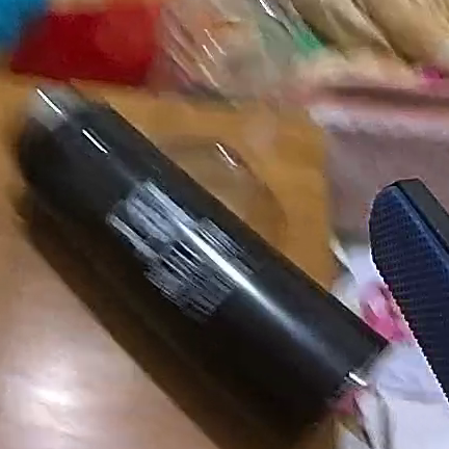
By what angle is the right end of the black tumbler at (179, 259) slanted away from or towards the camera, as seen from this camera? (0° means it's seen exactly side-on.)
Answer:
Towards by 23°
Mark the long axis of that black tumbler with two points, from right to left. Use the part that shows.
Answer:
(340, 405) and (23, 103)
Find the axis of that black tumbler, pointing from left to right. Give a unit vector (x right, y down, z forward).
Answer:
(0.70, 0.63, -0.34)
